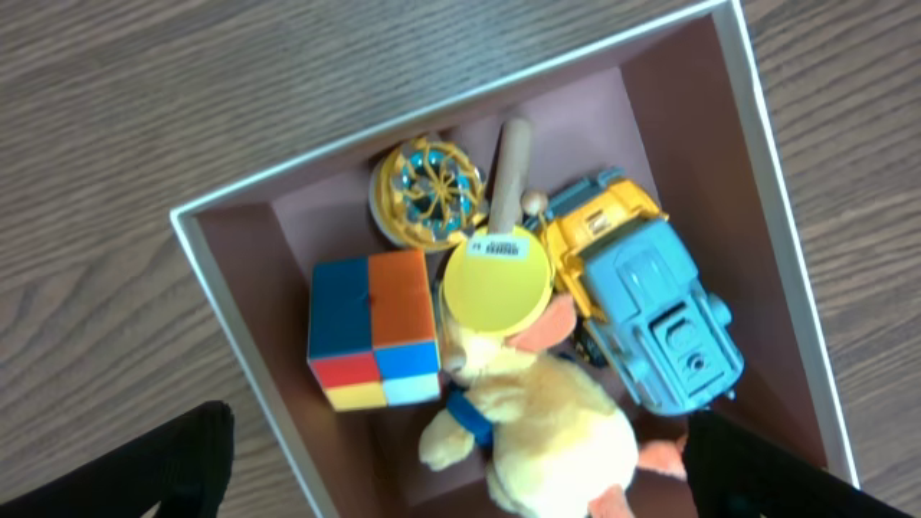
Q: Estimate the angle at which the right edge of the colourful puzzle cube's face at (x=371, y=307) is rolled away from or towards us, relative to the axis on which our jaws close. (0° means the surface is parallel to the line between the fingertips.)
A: 3 deg towards.
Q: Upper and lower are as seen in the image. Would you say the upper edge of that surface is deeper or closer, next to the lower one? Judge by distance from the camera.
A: Deeper.
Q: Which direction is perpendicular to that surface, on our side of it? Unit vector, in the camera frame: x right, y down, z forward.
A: (-0.05, -0.62, -0.79)
